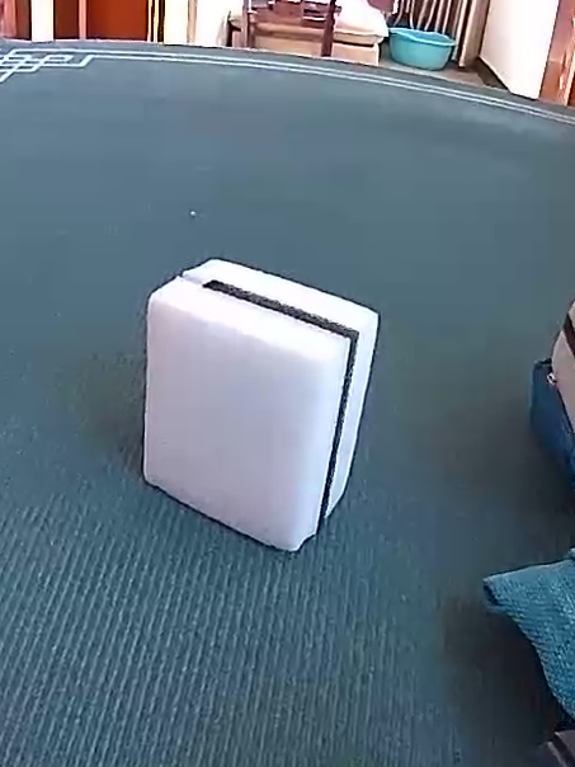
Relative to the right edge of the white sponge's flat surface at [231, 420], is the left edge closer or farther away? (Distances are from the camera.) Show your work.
Normal (right, down, forward): (-0.47, 0.40, -0.79)
Result: farther away

